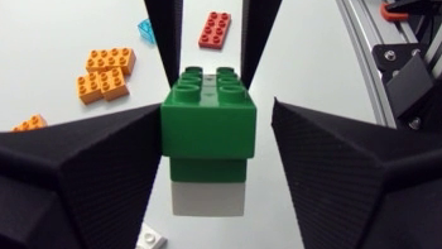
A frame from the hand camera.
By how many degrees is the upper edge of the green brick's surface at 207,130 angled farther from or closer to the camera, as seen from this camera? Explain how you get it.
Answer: Normal (right, down, forward): [0.00, 0.35, -0.94]
Result: 22 degrees closer to the camera
